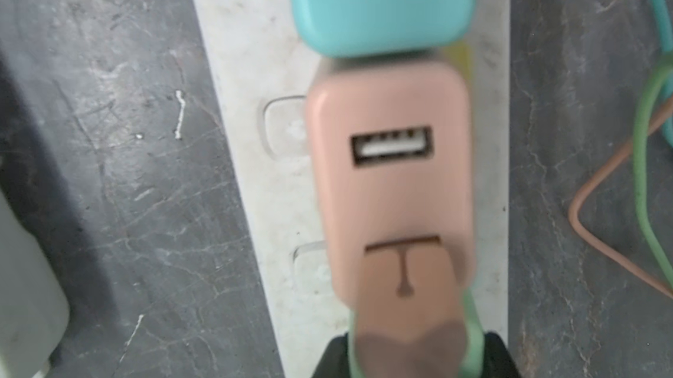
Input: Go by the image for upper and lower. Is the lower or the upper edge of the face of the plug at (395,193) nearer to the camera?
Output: the upper edge
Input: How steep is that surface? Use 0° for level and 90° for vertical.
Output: 3 degrees
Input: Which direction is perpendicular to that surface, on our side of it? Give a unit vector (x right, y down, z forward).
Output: x=-0.07, y=0.43, z=-0.90
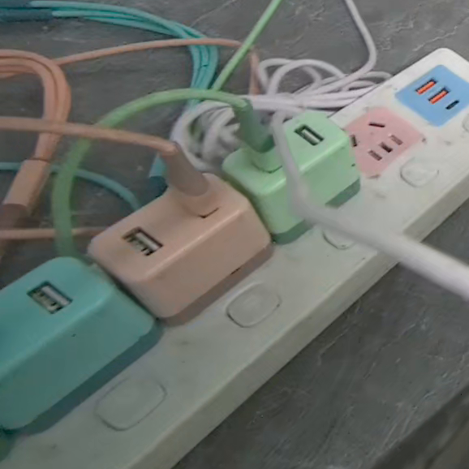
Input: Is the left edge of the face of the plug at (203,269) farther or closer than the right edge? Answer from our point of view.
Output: closer
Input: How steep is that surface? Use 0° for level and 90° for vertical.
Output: 90 degrees
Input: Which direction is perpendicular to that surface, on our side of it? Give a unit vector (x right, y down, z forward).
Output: x=0.61, y=0.59, z=-0.53
